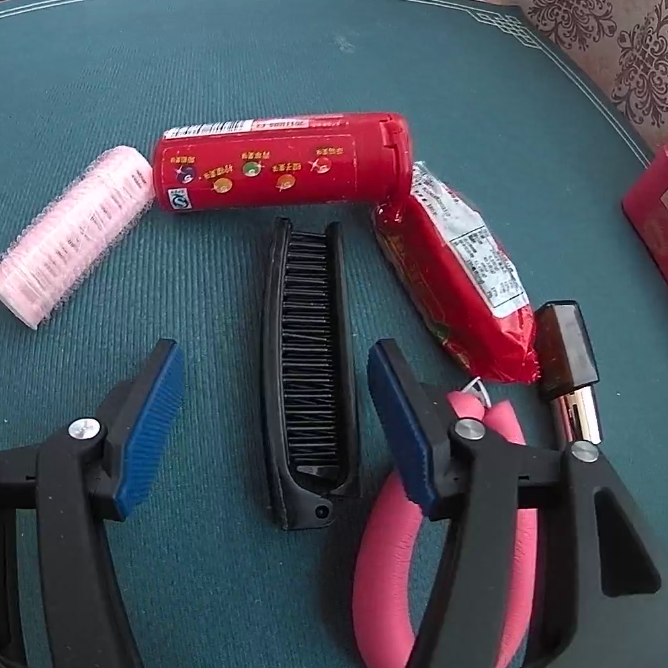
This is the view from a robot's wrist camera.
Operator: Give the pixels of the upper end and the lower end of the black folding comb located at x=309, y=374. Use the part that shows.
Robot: x=303, y=217 and x=312, y=529
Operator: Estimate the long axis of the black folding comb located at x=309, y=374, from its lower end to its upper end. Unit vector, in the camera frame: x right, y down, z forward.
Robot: x=-0.07, y=-0.92, z=0.39
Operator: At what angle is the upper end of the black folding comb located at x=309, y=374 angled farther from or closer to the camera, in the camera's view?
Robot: Farther by 21 degrees
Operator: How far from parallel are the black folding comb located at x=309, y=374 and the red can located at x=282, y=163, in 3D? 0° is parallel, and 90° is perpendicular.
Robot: 89 degrees
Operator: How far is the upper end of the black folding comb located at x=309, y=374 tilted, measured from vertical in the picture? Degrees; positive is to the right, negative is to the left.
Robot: -2
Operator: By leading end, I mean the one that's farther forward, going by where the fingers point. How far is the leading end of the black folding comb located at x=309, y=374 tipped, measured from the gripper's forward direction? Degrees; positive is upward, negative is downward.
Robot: 39
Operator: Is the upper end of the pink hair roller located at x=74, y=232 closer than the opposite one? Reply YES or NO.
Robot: NO
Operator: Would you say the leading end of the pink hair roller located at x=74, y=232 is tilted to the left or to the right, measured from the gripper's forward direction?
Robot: Right
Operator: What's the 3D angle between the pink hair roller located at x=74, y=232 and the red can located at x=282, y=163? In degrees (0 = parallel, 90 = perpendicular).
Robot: 65 degrees
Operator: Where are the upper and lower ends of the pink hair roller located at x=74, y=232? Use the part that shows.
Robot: x=144, y=158 and x=10, y=310
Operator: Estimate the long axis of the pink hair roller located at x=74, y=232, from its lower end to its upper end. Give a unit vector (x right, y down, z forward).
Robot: x=0.38, y=-0.82, z=0.43
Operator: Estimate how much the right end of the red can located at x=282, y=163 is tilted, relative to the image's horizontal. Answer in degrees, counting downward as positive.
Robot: -4
